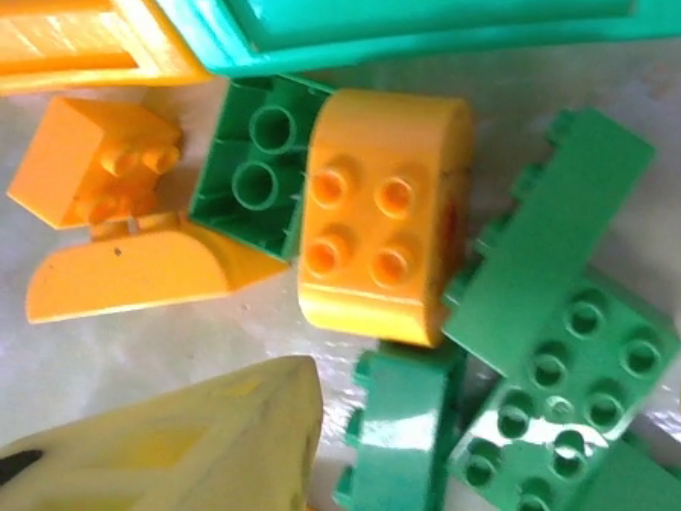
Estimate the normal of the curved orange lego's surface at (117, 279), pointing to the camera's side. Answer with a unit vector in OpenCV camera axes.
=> x=-0.43, y=0.16, z=-0.89
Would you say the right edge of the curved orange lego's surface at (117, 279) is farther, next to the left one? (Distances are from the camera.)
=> No
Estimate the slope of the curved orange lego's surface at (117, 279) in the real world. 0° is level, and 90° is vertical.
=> 2 degrees
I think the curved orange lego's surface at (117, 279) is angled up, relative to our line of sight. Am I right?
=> No
